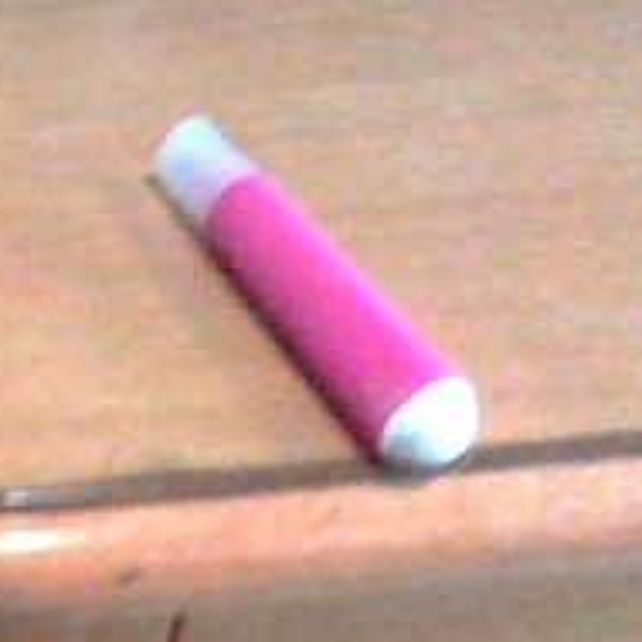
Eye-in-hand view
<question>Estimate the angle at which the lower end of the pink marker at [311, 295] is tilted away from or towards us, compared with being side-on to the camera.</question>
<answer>Towards us by 56 degrees</answer>
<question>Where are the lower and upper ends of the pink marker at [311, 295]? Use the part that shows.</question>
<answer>[456, 460] and [168, 133]</answer>
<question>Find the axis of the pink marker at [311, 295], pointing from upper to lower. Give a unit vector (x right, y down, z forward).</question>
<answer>[0.38, 0.45, -0.81]</answer>
